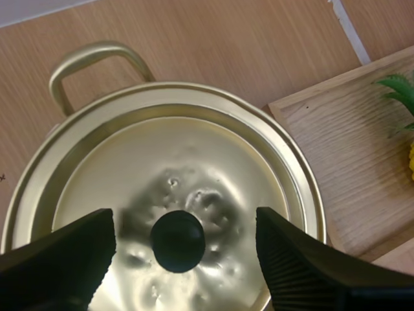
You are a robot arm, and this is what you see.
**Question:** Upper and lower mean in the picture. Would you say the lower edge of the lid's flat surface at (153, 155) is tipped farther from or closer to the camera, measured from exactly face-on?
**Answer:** Closer.

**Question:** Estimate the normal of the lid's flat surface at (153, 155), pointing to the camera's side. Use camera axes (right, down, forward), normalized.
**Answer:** [0.12, -0.19, -0.98]

